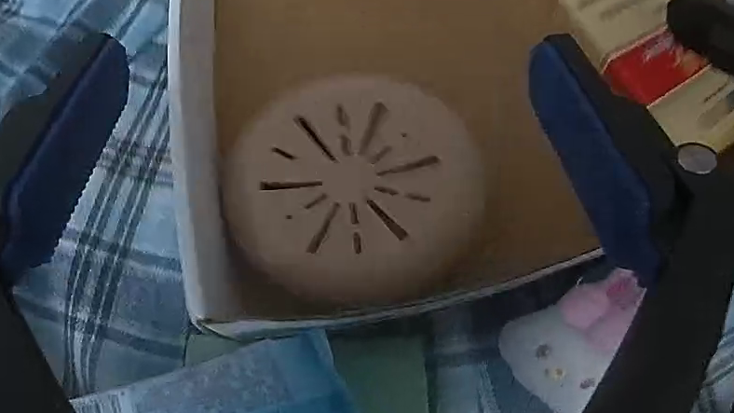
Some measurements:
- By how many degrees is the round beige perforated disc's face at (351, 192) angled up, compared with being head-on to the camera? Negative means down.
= 20
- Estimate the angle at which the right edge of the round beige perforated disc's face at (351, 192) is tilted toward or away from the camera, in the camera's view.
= 0 degrees.
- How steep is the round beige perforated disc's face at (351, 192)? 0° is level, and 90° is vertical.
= 0 degrees.
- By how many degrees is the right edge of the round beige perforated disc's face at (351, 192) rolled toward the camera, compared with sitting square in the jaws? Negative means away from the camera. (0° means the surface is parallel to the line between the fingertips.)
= 3
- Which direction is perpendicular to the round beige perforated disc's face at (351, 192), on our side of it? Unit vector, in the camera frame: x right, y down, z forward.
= x=0.02, y=-0.32, z=-0.95
